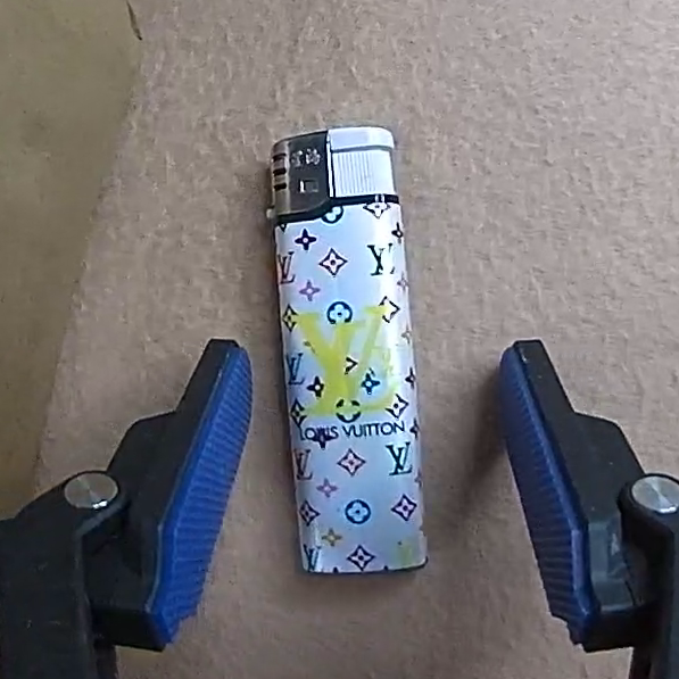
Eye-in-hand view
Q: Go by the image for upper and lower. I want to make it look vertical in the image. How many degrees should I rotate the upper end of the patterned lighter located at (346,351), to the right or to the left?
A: turn it right by 4°
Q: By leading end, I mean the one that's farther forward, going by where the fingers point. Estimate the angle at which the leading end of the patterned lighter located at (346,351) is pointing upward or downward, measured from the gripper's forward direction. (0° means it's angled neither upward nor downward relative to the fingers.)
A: up by 61°
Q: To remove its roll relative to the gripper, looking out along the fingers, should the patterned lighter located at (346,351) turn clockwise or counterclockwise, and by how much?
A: turn it CW by 5°
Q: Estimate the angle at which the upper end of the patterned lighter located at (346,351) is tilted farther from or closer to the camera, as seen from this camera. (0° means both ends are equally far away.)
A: 0°
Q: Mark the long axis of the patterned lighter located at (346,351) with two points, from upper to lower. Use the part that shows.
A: (330,128) and (364,573)
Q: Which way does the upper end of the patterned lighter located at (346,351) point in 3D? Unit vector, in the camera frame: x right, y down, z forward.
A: (-0.07, -1.00, 0.02)
